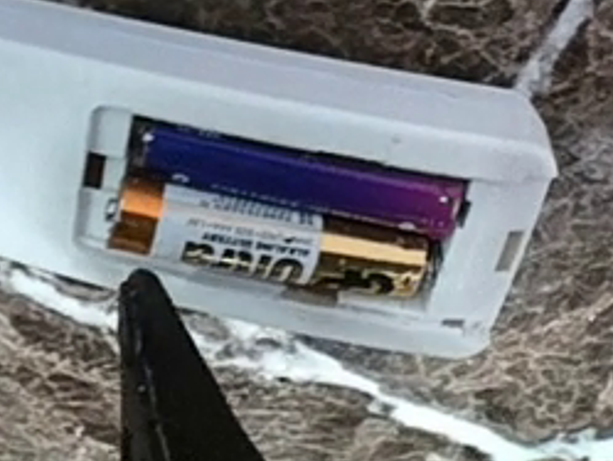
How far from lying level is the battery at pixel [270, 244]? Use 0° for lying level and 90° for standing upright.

6°

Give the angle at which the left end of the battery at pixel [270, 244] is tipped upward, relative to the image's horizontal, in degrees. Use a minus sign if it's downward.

12

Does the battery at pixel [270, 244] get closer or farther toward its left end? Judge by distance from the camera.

Closer

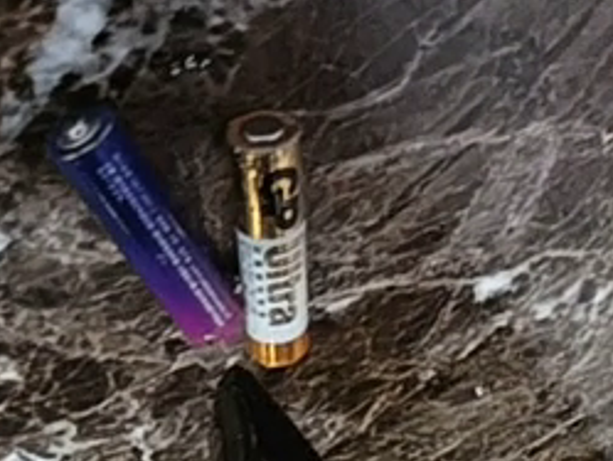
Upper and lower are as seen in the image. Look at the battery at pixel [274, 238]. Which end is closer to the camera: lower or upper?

Upper

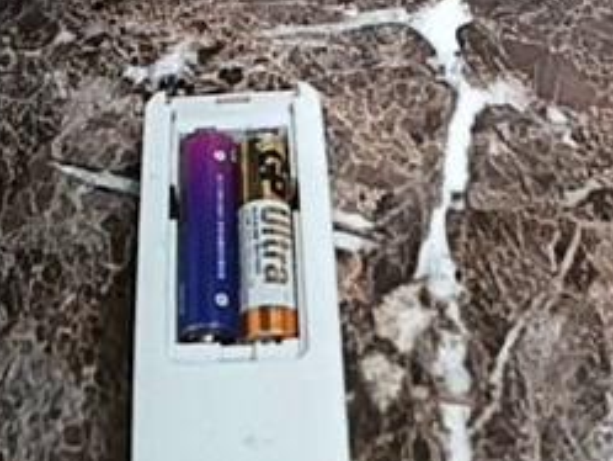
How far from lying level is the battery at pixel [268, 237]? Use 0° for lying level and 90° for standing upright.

1°

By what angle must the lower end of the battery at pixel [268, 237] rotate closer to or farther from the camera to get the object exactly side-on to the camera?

Turn it 33° farther from the camera

